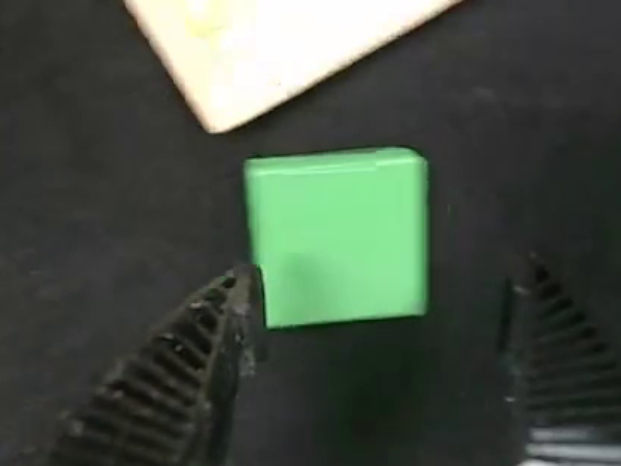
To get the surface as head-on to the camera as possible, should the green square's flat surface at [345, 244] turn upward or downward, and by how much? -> Turn it upward by 18°.
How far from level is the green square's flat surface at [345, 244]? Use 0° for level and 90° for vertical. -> 4°.
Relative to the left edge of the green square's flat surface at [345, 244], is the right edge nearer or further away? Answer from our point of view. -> Further away.
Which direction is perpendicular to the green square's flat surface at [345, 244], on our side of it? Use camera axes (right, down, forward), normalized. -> (0.18, 0.28, -0.94)
